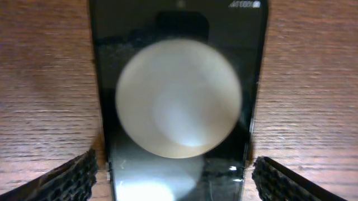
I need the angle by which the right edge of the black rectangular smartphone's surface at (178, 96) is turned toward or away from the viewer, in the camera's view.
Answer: 3° away from the viewer
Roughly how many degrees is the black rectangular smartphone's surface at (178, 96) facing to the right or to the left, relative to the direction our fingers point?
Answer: 3° to the right
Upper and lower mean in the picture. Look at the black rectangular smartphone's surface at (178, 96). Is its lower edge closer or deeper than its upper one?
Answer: deeper
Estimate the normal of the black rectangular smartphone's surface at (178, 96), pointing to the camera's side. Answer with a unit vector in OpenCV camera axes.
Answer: [0.05, 0.28, -0.96]
